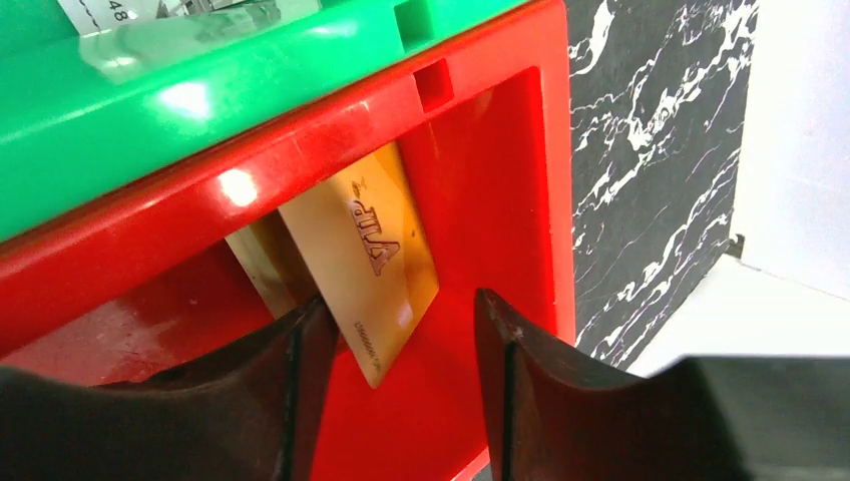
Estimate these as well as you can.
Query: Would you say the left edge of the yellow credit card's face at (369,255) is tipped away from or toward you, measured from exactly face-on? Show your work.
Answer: Normal (right, down, forward): [0.83, 0.15, -0.53]
Result: Toward.
